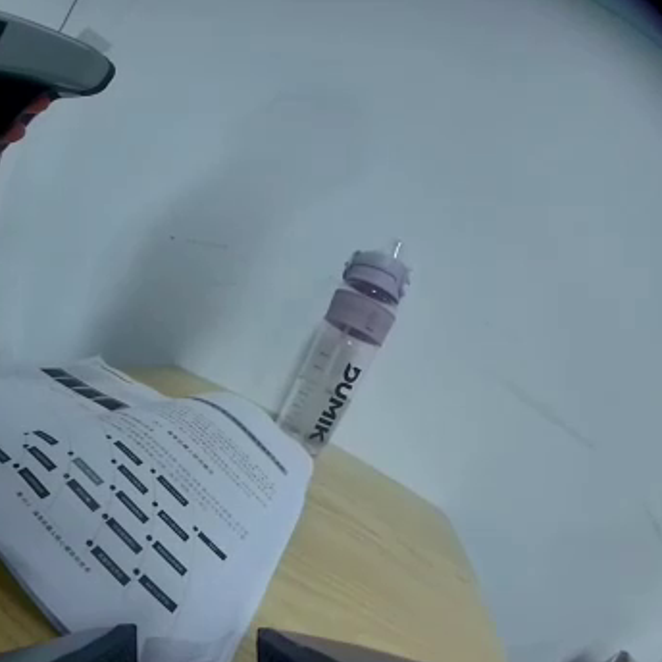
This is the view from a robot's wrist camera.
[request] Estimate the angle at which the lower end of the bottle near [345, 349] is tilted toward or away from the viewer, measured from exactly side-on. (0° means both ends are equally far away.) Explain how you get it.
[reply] Ends: lower [296, 447]; upper [392, 238]
Axis, upper to lower (right, down, forward): (-0.40, 0.91, -0.11)
Result: 5° toward
